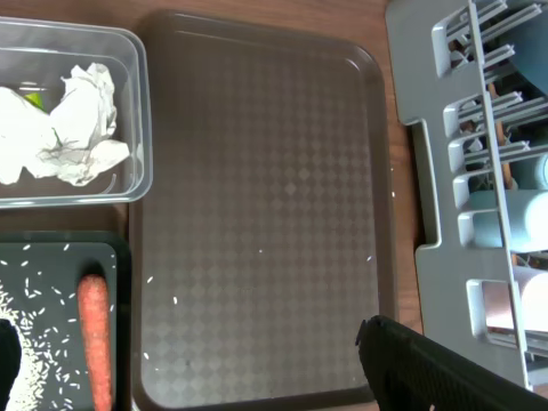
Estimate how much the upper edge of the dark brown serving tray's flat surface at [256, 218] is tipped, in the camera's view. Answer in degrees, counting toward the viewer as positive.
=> -5
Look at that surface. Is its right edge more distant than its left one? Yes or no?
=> yes
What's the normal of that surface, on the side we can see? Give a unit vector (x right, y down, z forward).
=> x=0.48, y=-0.11, z=-0.87
